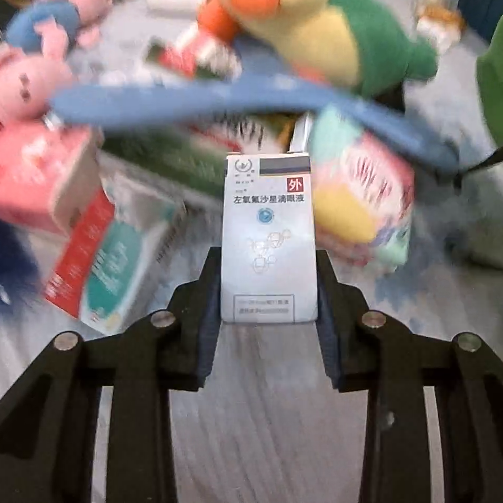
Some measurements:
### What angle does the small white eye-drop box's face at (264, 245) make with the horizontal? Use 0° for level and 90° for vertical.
5 deg

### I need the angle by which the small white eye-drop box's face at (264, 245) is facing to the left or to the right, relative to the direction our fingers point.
left by 4 deg

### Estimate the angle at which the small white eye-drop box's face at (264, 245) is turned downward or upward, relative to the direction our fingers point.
up by 44 deg

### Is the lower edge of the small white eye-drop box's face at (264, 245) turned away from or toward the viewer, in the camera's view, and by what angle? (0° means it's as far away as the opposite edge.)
toward by 16 deg

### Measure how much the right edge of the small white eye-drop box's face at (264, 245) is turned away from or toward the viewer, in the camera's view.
toward by 2 deg

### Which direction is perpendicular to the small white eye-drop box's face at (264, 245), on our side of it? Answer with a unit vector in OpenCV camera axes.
x=-0.07, y=-0.26, z=-0.96

